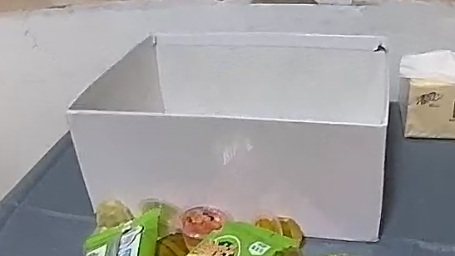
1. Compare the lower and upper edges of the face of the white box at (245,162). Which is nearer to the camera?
the upper edge
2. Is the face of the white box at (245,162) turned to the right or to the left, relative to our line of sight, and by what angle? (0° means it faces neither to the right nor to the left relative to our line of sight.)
to the left by 17 deg
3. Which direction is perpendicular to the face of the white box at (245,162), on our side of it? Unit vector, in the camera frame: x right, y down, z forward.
x=-0.27, y=0.51, z=-0.82
